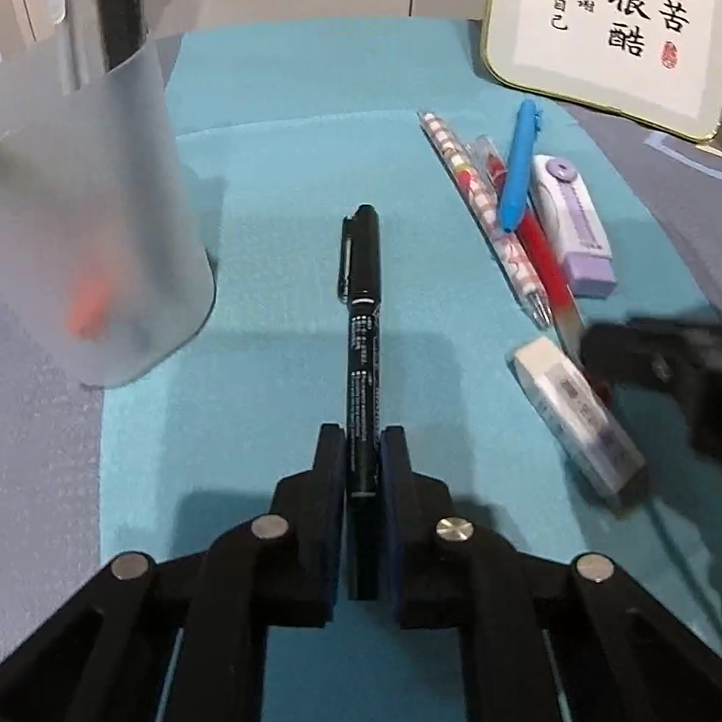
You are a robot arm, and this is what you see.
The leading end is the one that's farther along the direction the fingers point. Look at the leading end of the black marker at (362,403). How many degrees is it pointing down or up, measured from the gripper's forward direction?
Up by 41°.
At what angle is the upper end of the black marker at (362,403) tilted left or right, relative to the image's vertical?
0°.
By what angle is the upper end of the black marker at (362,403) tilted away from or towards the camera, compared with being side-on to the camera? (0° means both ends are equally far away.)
Away from the camera by 29°.
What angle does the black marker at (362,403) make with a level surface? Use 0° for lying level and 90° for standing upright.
1°.
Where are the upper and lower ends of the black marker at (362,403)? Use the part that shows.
(363,204) and (363,600)
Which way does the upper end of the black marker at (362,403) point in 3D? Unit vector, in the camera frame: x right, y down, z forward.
(0.00, -0.88, 0.48)
